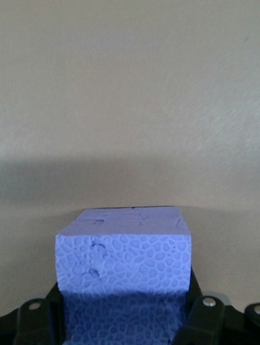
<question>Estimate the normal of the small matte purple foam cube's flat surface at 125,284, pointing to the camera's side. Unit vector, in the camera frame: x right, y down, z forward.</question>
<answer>x=-0.08, y=0.09, z=-0.99</answer>
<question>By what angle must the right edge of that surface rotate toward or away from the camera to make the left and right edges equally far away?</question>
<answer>Turn it away from the camera by 6 degrees.</answer>
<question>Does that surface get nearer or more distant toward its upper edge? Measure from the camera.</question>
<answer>Nearer.</answer>
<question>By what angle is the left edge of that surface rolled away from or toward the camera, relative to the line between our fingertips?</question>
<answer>Away from the camera by 2 degrees.</answer>
